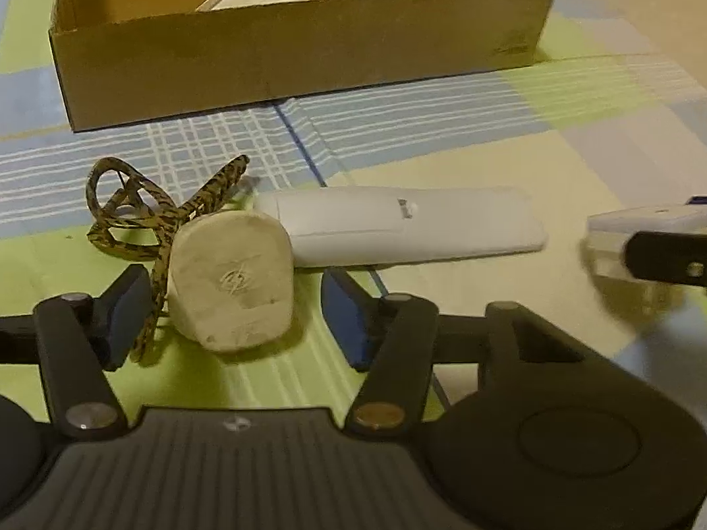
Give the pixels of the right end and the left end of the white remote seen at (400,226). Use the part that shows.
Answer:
(546,223) and (253,225)
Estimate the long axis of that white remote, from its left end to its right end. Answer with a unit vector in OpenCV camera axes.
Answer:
[0.94, -0.01, 0.34]
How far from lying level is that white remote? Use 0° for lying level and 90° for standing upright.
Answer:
5 degrees
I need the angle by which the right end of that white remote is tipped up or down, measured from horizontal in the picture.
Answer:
0 degrees
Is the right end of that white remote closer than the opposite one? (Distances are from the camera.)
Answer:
No
